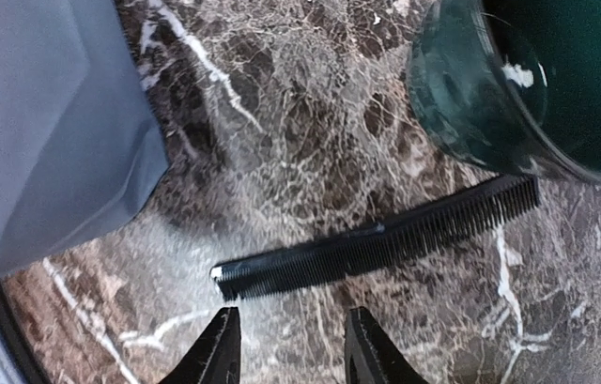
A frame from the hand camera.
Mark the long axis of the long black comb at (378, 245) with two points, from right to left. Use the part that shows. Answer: (537, 182) and (213, 288)
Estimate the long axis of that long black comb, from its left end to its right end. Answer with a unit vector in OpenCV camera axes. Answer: [0.95, -0.29, -0.11]
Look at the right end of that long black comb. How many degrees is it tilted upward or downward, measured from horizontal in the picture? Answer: up by 18 degrees
